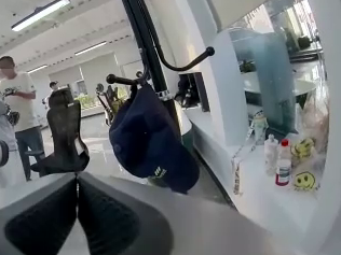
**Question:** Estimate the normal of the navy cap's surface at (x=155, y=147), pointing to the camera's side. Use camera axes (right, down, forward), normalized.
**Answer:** x=0.28, y=0.30, z=-0.91

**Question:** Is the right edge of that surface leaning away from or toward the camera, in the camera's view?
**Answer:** Away.

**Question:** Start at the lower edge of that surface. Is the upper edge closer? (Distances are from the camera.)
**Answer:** Yes.

